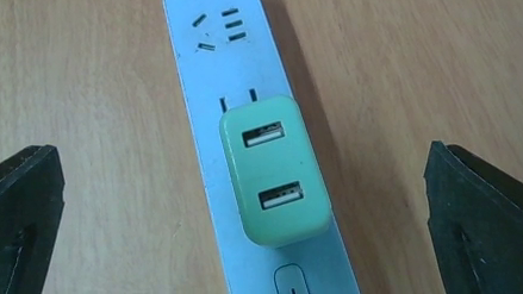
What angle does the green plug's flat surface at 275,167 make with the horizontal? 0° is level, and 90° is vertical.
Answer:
1 deg.
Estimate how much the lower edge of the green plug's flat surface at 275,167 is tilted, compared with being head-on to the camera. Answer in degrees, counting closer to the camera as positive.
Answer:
8
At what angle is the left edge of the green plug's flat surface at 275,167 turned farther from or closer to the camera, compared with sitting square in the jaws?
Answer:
Farther from the camera by 6 deg.
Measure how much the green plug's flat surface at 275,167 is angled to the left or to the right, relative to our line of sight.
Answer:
To the left by 3 deg.
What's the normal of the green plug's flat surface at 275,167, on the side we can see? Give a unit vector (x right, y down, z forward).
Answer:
[-0.08, -0.18, -0.98]
